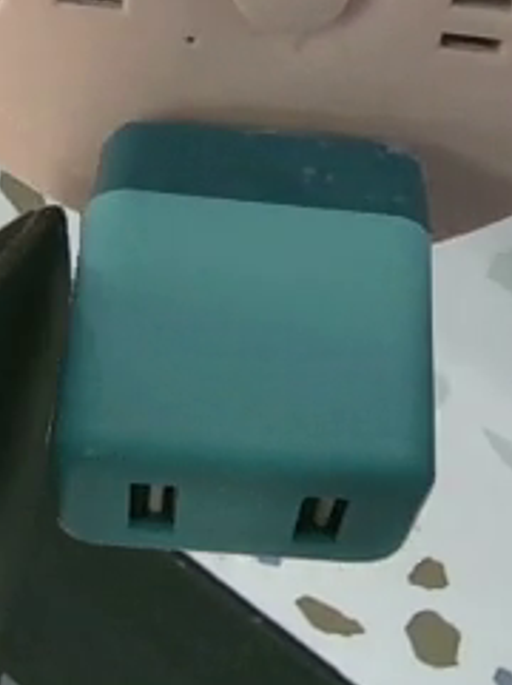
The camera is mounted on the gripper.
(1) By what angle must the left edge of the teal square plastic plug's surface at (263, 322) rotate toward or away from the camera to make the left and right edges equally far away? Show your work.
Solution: Normal (right, down, forward): (0.08, -0.32, -0.94)
Result: turn it 5° away from the camera
